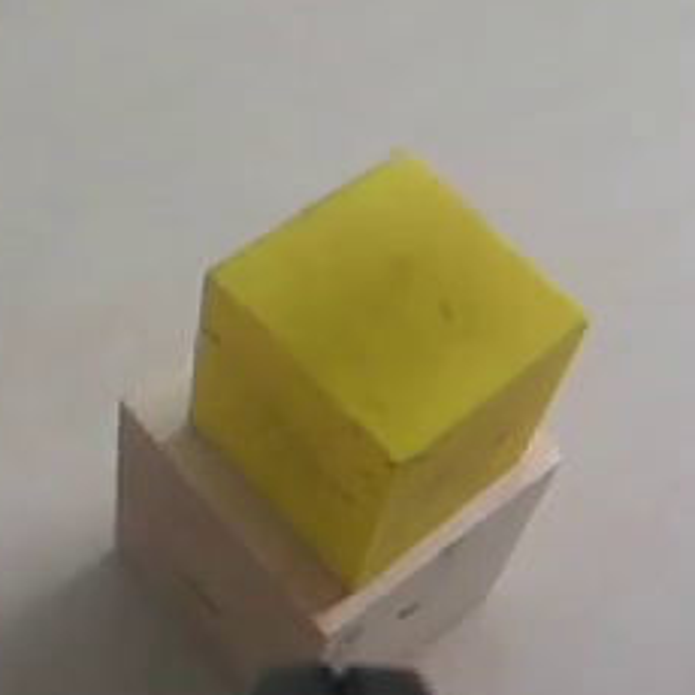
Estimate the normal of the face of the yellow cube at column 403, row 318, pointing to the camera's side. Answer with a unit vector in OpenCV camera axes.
[0.12, -0.56, -0.82]

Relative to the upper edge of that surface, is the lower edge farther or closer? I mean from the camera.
closer

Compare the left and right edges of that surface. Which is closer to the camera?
left

